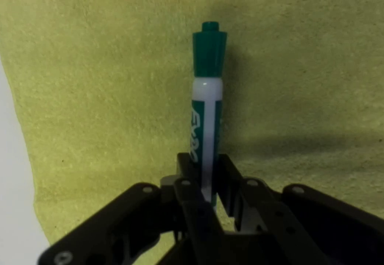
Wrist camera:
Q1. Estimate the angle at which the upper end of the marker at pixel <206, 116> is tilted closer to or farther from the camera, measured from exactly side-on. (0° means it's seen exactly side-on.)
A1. closer by 5°

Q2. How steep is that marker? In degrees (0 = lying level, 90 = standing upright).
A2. 3°

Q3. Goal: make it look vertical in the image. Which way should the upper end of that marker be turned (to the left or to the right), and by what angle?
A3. turn it left by 2°

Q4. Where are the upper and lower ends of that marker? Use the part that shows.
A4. <209, 21> and <204, 205>

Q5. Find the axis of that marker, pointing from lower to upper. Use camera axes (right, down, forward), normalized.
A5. x=0.02, y=-0.99, z=-0.14

